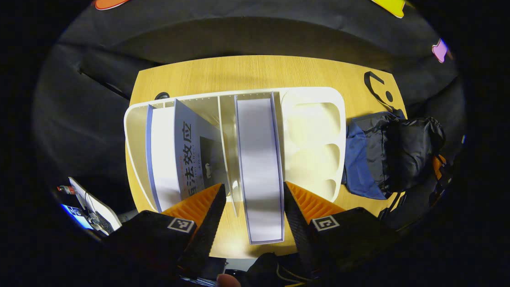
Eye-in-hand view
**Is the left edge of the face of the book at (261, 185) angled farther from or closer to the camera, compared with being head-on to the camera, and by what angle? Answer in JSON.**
{"direction": "closer", "degrees": 4}

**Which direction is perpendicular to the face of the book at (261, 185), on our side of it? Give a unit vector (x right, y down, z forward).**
(0.03, -0.08, -1.00)

